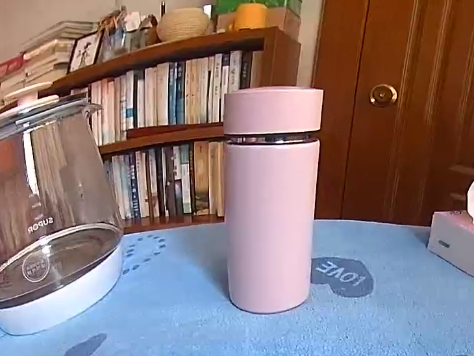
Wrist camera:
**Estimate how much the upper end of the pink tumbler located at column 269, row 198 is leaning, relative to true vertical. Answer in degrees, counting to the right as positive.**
-1

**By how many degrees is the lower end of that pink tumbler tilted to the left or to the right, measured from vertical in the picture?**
1 degree left

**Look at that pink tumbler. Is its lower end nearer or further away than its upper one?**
further away

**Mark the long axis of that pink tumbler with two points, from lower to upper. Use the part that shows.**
column 271, row 312 and column 274, row 87

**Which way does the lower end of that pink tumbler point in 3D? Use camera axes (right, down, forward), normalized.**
x=0.06, y=0.98, z=0.21

